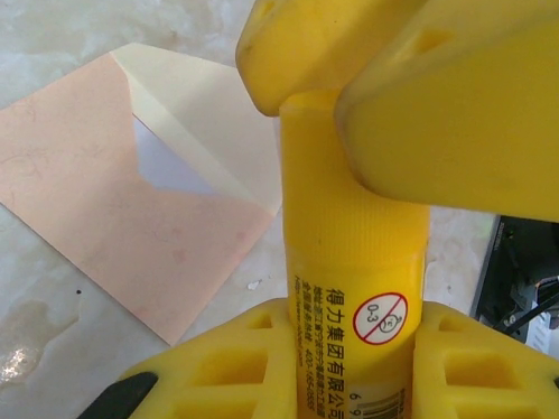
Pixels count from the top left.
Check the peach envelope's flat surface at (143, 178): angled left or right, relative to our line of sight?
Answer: Right.
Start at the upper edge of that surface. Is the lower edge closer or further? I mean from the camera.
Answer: Closer.
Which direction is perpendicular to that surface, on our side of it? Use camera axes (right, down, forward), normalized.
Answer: x=0.49, y=-0.29, z=-0.82
